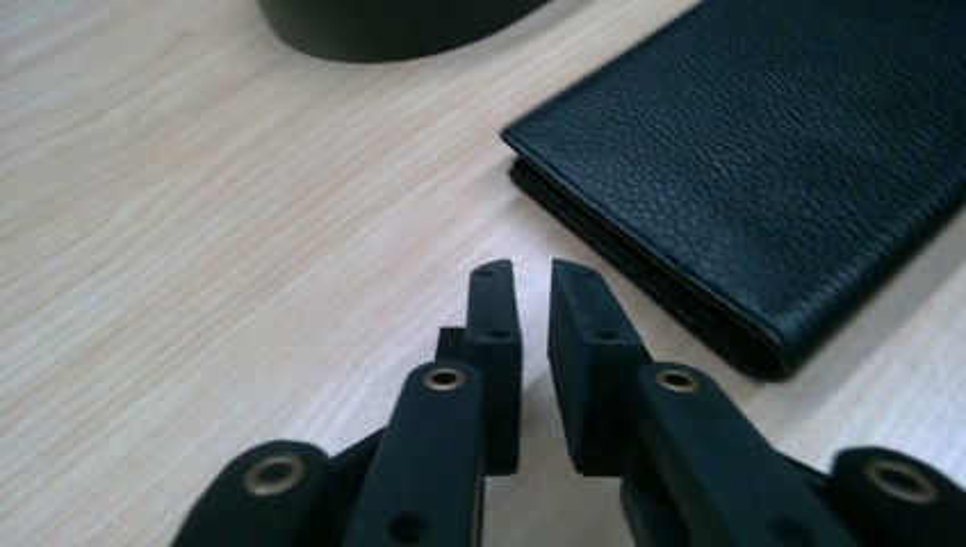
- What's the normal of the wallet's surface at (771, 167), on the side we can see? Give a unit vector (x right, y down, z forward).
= [-0.14, -0.53, -0.84]
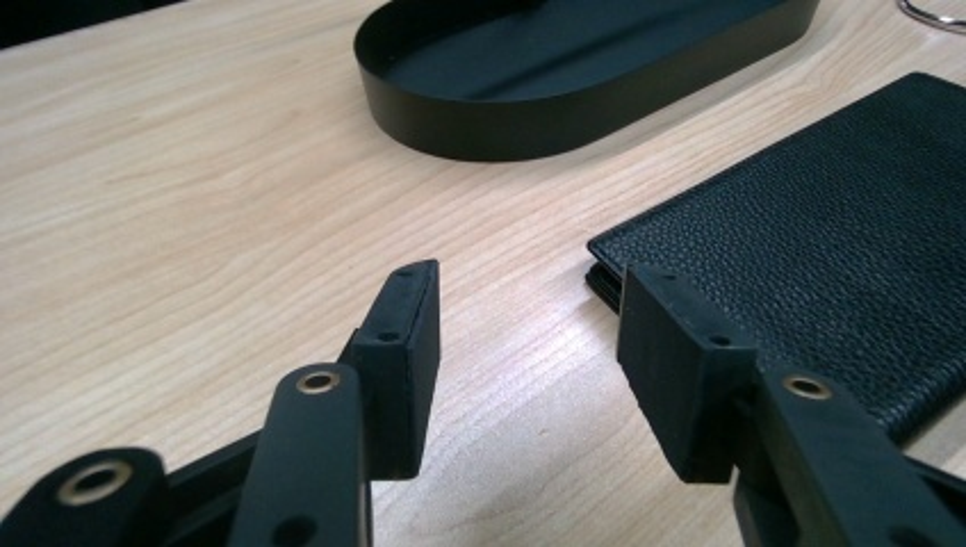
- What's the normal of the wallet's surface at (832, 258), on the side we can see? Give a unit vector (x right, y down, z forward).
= [-0.07, -0.66, -0.75]
